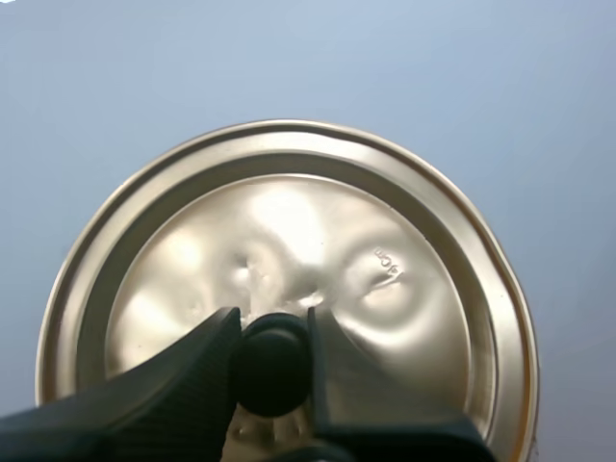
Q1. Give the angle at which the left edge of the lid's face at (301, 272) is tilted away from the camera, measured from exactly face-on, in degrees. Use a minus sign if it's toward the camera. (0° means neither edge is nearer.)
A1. 6

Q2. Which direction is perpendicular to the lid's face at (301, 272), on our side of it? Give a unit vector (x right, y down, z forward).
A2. (-0.09, -0.13, -0.99)

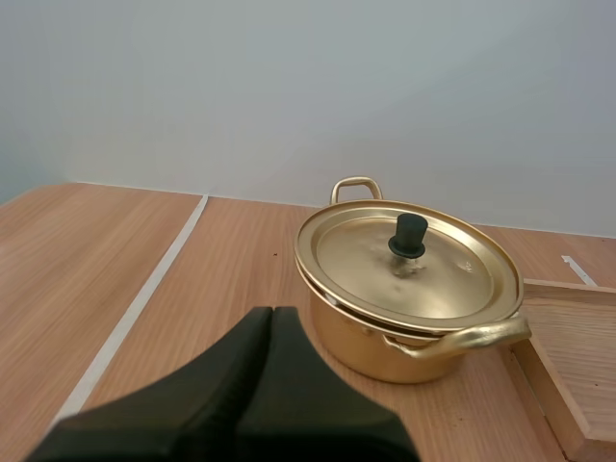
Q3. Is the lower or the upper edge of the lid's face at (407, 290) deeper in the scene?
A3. Upper.

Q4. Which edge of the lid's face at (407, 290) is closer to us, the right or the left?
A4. Left.

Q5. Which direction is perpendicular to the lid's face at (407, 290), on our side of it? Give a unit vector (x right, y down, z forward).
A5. (0.10, -0.86, -0.49)

